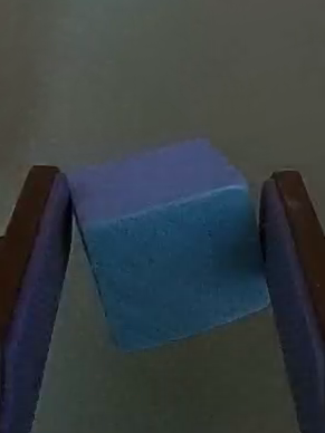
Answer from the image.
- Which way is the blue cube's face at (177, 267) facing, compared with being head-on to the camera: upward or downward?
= Downward.
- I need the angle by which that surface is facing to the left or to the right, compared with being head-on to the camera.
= 12 degrees to the right.
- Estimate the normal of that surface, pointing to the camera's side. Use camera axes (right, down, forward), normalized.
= [0.15, 0.51, -0.85]
